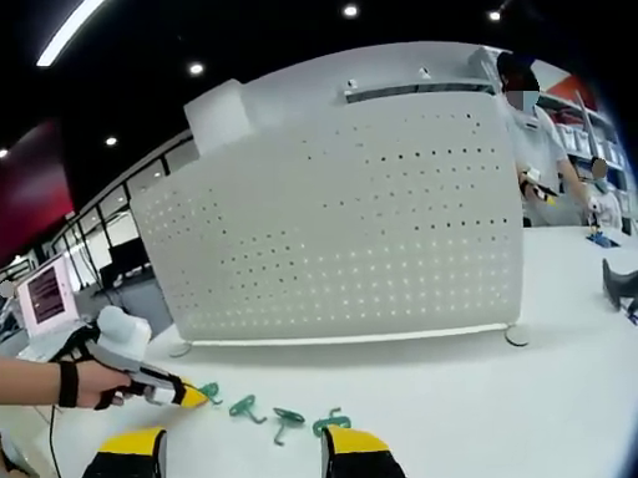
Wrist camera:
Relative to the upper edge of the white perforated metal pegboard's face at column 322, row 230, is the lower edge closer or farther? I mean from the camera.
Farther
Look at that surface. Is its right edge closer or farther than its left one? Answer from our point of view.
Closer
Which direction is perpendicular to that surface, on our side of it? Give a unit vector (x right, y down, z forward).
[-0.20, 0.21, -0.96]
